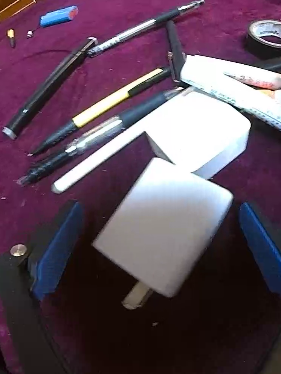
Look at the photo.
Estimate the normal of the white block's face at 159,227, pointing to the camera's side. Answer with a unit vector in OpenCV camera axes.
x=-0.23, y=-0.37, z=-0.90
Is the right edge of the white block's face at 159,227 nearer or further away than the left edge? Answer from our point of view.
nearer
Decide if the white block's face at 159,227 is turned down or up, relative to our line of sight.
up
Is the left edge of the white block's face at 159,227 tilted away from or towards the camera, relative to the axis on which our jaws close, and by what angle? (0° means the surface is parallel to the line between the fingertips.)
away from the camera by 9 degrees
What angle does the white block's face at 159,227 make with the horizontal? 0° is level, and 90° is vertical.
2 degrees
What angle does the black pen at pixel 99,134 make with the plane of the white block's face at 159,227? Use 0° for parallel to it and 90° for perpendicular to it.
2 degrees
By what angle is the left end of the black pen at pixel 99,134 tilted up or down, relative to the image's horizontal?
down by 31 degrees
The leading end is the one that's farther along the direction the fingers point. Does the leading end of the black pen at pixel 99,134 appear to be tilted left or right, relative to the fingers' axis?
right
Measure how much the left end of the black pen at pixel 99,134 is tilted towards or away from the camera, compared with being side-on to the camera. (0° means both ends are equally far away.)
away from the camera by 5 degrees
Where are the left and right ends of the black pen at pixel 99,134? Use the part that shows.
19,185 and 182,86
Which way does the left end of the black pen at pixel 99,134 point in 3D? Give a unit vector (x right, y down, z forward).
x=-0.85, y=0.53, z=0.04
